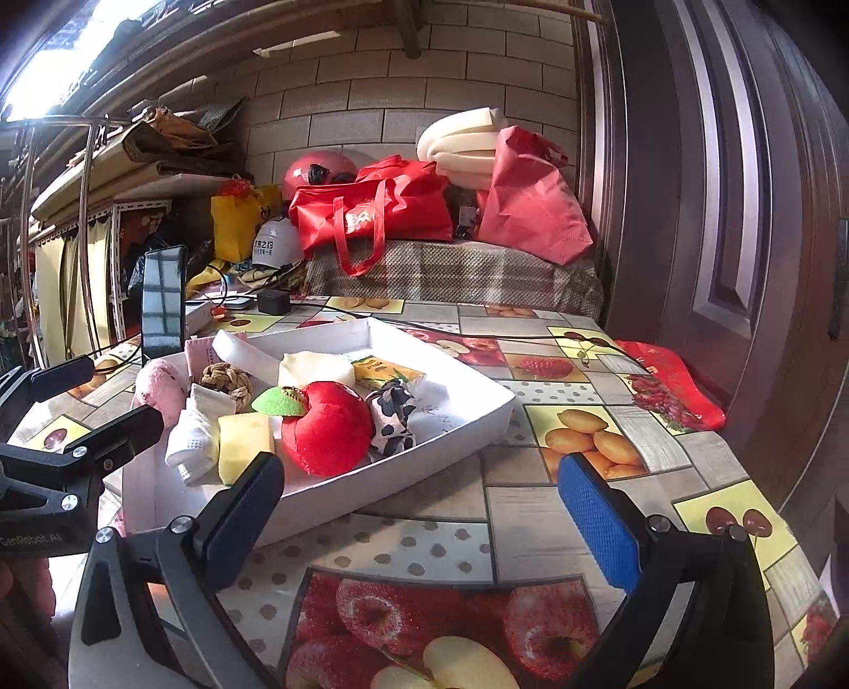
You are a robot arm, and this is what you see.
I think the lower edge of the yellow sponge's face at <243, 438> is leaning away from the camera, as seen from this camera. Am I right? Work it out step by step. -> Normal (right, down, forward): (0.08, -0.91, -0.40)
Result: No.
